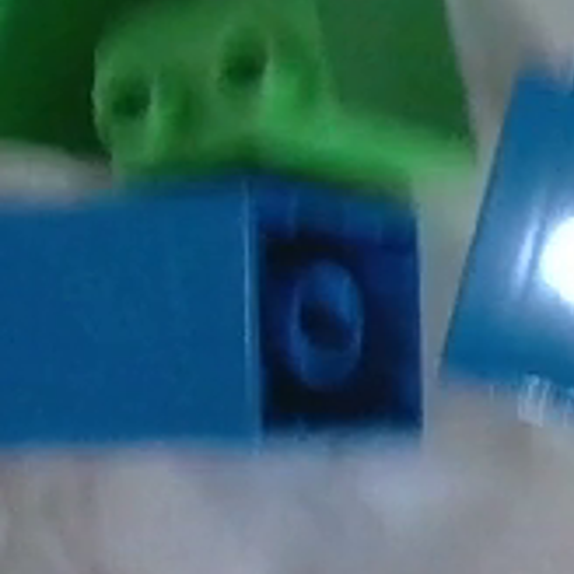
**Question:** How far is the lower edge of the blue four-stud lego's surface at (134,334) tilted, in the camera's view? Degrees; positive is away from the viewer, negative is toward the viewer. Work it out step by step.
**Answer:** Normal (right, down, forward): x=-0.65, y=-0.05, z=-0.76
Result: -1

